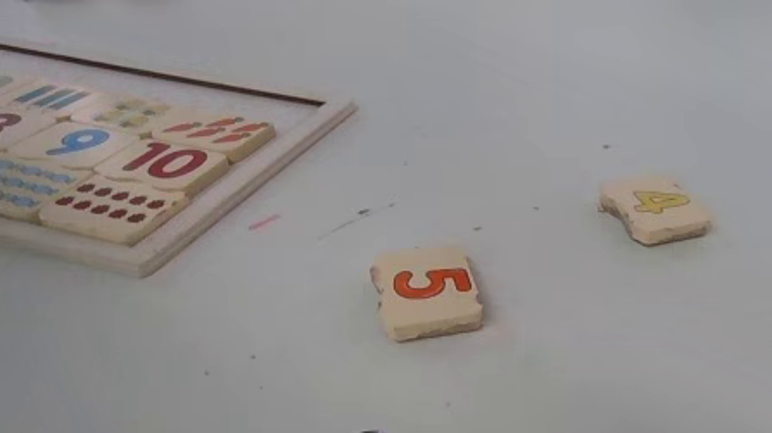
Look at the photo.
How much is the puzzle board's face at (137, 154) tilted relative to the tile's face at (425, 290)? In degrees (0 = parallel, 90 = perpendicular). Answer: 5 deg.
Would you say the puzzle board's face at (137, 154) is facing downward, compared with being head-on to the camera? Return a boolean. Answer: False
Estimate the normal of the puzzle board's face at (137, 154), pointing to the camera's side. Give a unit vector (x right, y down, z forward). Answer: (-0.07, -0.87, -0.49)
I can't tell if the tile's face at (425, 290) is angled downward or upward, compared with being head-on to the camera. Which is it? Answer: Up.
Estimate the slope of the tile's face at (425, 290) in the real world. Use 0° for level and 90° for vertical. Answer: 3 deg.
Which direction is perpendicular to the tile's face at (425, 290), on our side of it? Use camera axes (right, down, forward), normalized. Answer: (-0.13, -0.84, -0.53)
